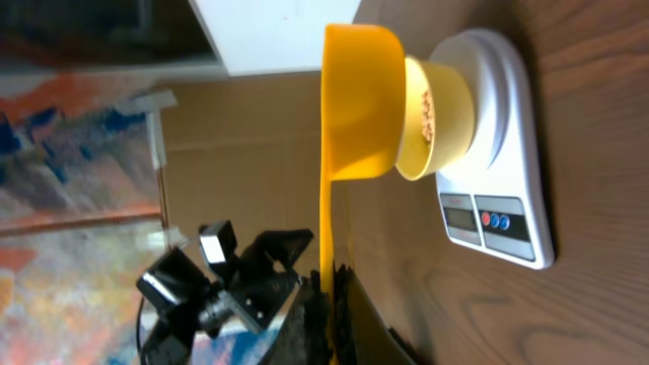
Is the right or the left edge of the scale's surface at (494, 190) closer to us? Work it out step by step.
Normal (right, down, forward): [-0.96, 0.24, -0.13]
Result: the right edge

